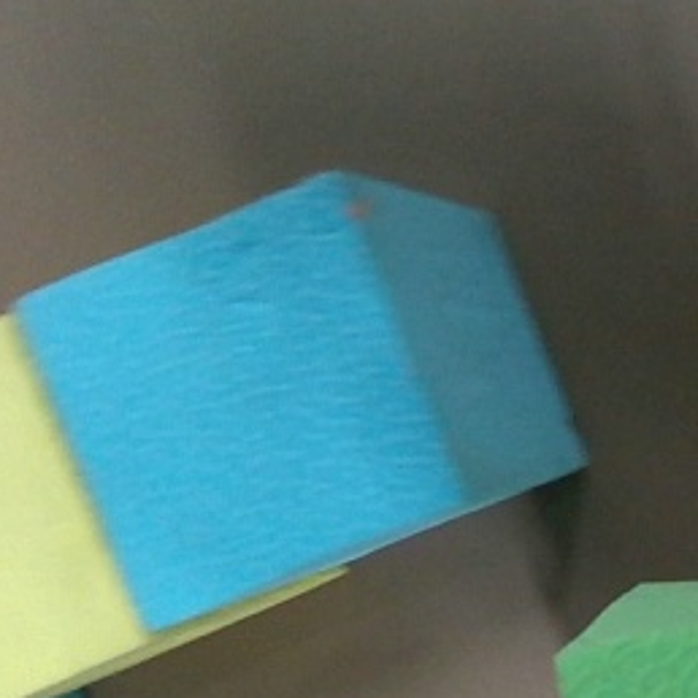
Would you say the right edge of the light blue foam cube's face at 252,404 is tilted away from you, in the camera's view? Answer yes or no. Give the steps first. Normal (right, down, forward): [-0.48, -0.05, -0.88]
Result: No
